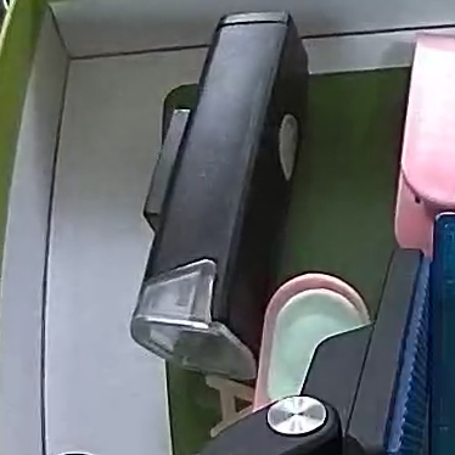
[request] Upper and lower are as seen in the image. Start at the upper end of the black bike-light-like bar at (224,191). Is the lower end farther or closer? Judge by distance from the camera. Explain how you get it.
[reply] Ends: lower (188,375); upper (270,10)
Axis, upper to lower (right, down, forward): [-0.20, 0.88, -0.44]
Result: closer
